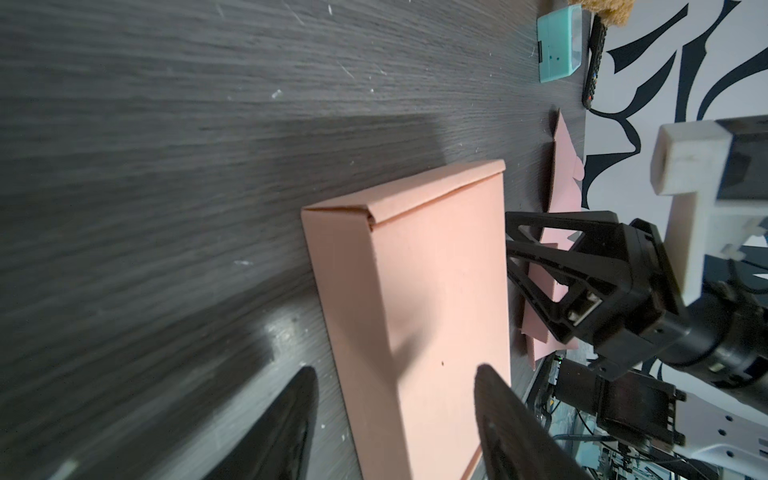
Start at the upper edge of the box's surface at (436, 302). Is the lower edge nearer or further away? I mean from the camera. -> further away
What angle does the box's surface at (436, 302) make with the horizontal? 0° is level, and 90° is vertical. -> 2 deg
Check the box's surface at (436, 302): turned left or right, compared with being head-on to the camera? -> right
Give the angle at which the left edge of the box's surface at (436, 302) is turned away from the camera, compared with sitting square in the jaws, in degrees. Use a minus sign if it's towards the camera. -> -46
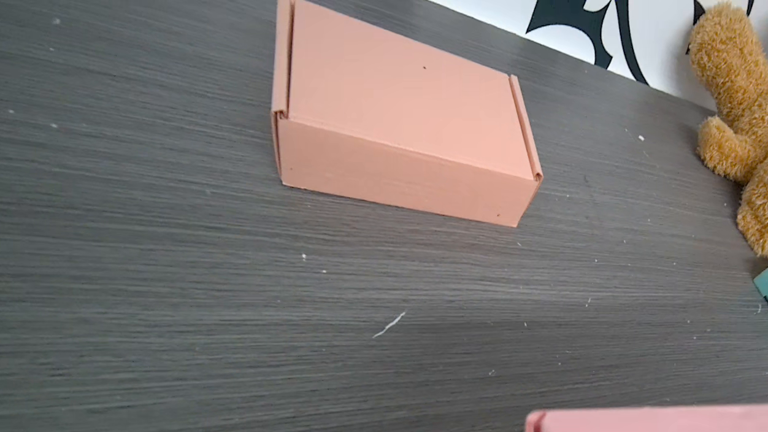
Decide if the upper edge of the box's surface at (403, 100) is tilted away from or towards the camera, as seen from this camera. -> away
